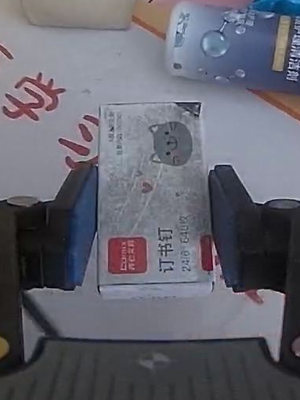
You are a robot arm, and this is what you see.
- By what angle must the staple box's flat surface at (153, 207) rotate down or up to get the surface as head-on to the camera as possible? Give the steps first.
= Normal (right, down, forward): (0.00, -0.36, -0.93)
Result: Turn it down by 20 degrees
